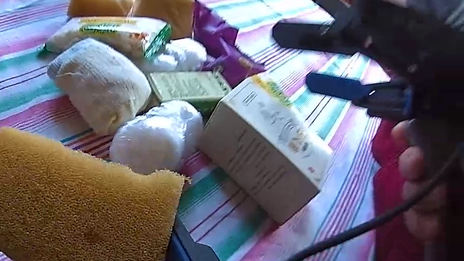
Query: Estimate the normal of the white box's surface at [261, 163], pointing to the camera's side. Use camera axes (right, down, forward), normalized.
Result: x=-0.39, y=0.39, z=-0.83
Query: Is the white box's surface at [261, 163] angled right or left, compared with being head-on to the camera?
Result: left
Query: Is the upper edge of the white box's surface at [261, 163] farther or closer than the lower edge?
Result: closer
